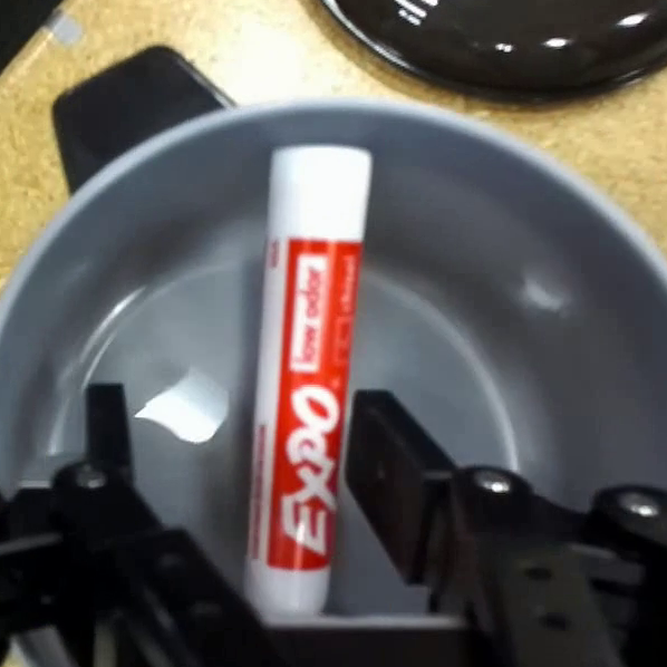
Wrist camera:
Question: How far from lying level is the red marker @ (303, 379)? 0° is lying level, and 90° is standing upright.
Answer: 18°

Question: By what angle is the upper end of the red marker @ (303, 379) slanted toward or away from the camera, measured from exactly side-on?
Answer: Toward by 7°

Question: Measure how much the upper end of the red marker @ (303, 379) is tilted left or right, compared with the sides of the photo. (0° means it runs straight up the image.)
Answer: Right by 5°

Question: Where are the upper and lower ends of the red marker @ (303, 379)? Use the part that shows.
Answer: (324, 146) and (282, 616)

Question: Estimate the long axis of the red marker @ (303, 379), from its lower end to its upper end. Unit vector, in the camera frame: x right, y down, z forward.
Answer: (0.09, -1.00, -0.05)

